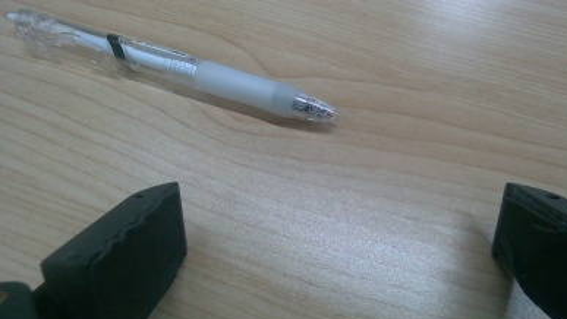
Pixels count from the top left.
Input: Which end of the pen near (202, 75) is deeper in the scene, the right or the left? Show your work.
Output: Ends: right (337, 116); left (6, 15)
Axis, left to right (right, down, forward): [0.91, 0.31, -0.26]
Result: Left.
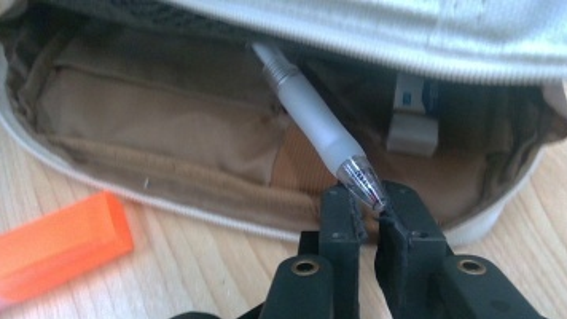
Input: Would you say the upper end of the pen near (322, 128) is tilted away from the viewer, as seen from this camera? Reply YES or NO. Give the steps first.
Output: Ends: upper (256, 40); lower (383, 209)
Axis, lower to upper (right, down, forward): [-0.44, -0.70, 0.57]
Result: YES
